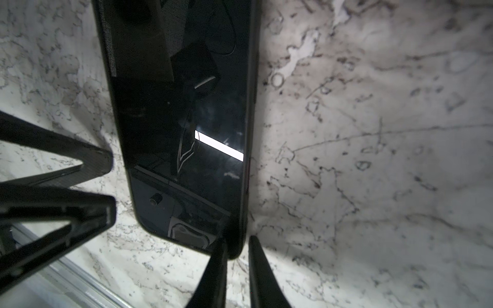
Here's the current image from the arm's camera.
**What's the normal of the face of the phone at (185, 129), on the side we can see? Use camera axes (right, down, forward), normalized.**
x=-0.22, y=0.32, z=-0.92

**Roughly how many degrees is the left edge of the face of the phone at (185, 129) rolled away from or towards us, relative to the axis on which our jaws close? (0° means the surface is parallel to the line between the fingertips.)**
16° away

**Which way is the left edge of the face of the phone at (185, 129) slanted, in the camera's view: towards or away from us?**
Away

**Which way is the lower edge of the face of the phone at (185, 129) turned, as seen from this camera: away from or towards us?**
Away

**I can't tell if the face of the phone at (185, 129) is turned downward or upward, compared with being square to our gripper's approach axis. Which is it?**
Up

